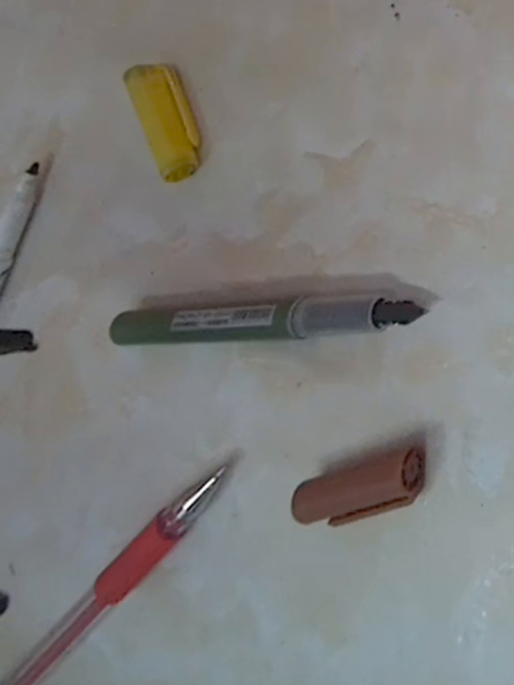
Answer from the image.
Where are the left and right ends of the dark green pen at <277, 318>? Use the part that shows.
<109, 330> and <425, 307>

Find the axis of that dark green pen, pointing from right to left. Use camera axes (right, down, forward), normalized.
x=-0.70, y=-0.03, z=0.72

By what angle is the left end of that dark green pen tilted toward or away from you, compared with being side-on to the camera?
46 deg away

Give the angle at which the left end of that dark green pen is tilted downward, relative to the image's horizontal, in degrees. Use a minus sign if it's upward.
4

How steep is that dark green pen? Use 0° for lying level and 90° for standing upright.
2 deg

